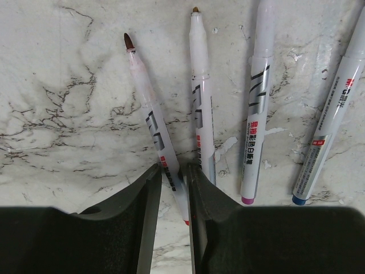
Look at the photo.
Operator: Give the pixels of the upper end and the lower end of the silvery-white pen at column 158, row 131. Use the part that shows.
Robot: column 125, row 33 and column 190, row 223
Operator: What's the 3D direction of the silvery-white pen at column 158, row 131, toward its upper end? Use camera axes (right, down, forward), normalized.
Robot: (-0.25, -0.85, -0.46)
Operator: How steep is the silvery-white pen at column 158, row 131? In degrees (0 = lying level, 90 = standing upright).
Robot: 3 deg
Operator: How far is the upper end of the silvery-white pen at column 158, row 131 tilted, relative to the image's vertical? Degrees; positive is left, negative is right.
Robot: 19
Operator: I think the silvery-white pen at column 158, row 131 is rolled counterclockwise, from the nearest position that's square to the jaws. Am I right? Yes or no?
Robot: yes
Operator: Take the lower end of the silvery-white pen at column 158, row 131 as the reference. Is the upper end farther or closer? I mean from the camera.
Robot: closer
